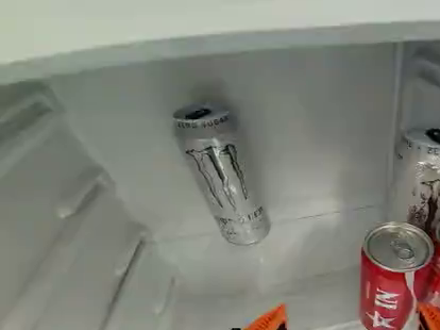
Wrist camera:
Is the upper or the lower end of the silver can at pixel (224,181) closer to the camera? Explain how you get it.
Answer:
Ends: upper (192,104); lower (251,243)
Axis, lower to upper (right, down, forward): (-0.29, -0.86, -0.41)
Result: The upper end.
